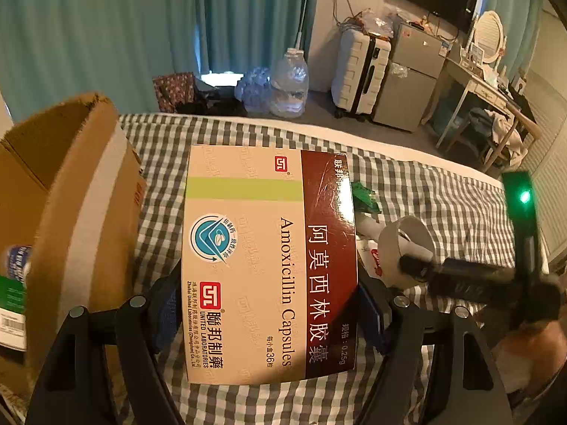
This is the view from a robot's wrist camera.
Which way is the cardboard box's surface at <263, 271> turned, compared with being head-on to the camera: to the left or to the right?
right

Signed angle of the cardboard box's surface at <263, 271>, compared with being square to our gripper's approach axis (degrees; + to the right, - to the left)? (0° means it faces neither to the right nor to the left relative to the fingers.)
10

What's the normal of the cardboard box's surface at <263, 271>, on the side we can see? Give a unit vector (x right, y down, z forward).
[0.22, -0.24, -0.95]

